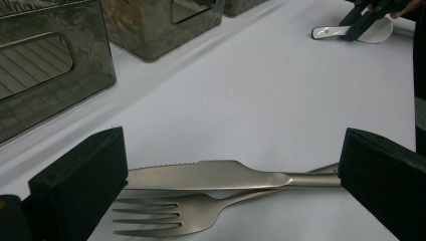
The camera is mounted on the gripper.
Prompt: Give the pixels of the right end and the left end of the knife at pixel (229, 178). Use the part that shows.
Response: (340, 181) and (126, 174)

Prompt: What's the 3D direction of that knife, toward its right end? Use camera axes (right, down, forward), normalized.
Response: x=0.97, y=0.09, z=0.21

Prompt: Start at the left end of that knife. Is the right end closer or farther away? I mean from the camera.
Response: farther away

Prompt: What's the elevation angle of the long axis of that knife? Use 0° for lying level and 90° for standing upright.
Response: 5°

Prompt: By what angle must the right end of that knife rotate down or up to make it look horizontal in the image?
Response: turn it 2° up

